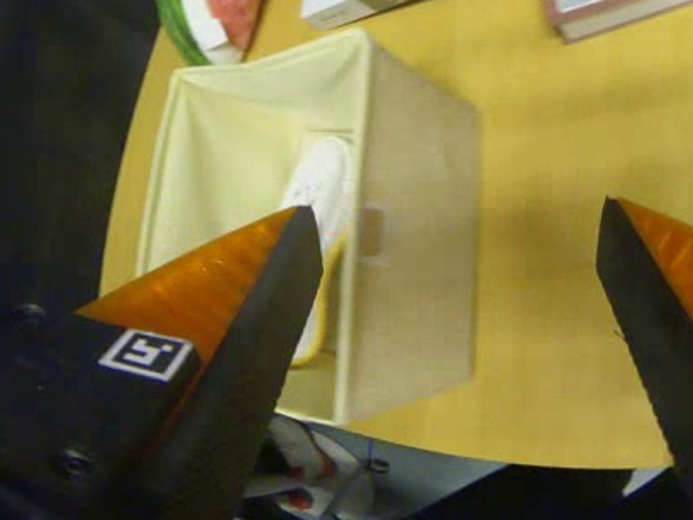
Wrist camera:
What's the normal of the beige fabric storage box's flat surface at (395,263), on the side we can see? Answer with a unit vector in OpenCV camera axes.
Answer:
(0.82, 0.06, -0.57)
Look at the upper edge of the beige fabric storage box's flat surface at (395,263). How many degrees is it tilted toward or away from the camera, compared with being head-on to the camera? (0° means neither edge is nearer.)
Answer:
Toward by 5 degrees
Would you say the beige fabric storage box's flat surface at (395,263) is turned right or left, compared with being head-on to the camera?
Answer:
Right
